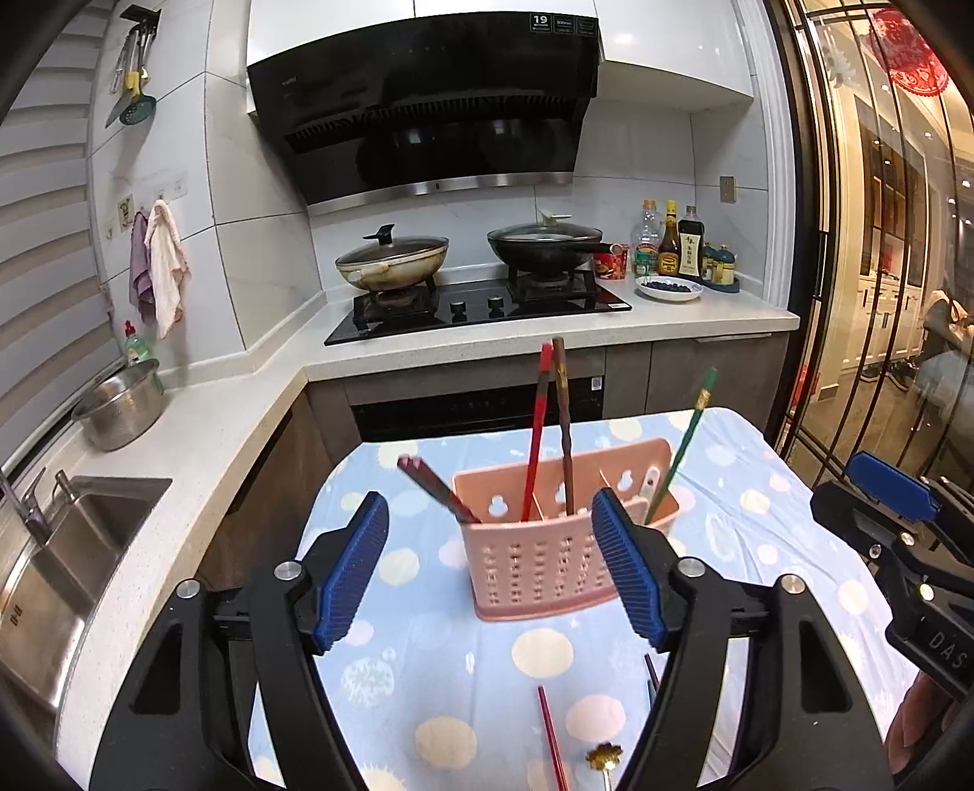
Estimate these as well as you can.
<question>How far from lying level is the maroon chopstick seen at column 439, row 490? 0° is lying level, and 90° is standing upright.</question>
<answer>66°.</answer>
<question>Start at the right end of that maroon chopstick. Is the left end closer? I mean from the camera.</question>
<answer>Yes.</answer>
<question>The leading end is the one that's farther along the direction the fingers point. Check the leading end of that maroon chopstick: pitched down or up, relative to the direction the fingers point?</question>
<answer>Down.</answer>
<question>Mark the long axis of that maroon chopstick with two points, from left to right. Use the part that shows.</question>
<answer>column 402, row 454 and column 476, row 525</answer>
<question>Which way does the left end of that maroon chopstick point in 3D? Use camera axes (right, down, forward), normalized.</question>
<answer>x=-0.36, y=-0.63, z=-0.69</answer>
